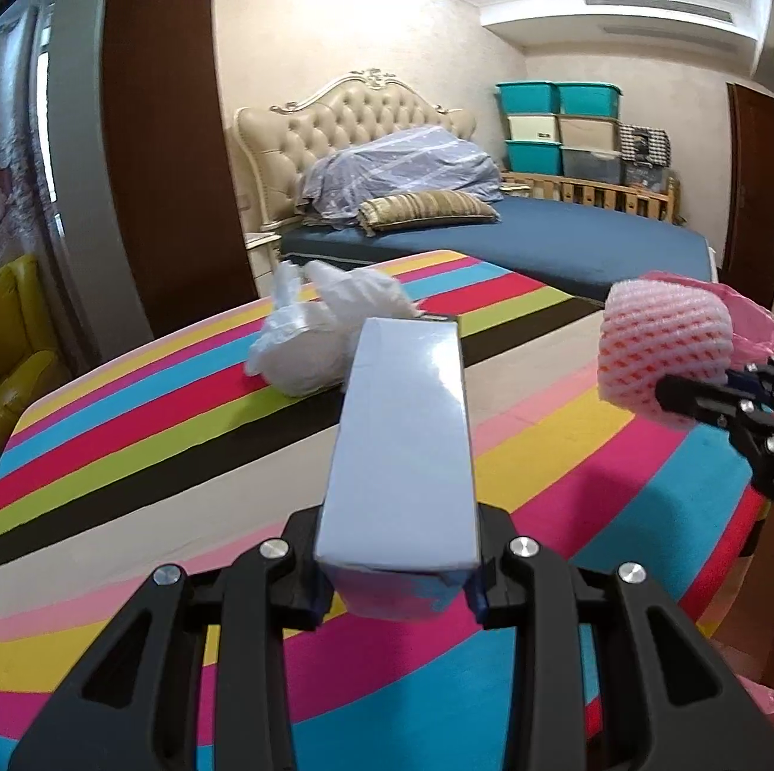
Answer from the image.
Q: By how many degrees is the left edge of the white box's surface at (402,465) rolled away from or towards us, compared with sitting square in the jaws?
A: 1 degree away
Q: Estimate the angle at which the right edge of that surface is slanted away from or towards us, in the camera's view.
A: 0 degrees
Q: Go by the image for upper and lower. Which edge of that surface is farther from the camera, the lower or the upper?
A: upper
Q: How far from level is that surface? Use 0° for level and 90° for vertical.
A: 10 degrees
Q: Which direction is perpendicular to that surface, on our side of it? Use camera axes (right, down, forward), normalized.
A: [-0.04, -0.72, -0.70]
